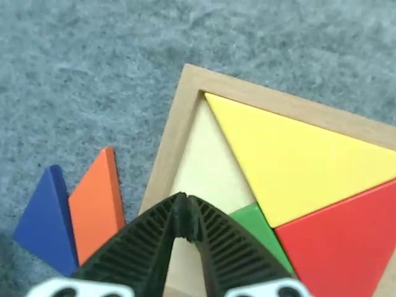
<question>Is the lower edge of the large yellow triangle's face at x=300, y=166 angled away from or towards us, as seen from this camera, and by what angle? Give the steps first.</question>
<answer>Normal (right, down, forward): (-0.20, 0.06, -0.98)
Result: Away from us by 7°.</answer>
